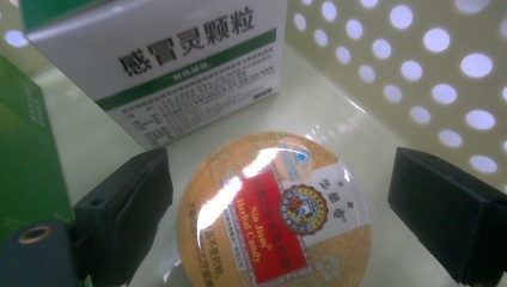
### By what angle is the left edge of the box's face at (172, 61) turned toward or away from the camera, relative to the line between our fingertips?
28° toward

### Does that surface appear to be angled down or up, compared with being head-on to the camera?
down

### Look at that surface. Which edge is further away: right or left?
right

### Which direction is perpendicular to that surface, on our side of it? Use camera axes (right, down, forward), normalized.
x=0.46, y=0.80, z=-0.38

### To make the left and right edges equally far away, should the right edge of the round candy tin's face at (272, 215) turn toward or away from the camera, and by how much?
turn it 4° toward the camera

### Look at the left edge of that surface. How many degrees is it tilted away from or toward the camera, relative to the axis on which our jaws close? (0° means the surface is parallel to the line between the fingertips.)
0°

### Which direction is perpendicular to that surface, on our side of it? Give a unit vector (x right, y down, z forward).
x=0.00, y=-0.37, z=-0.93

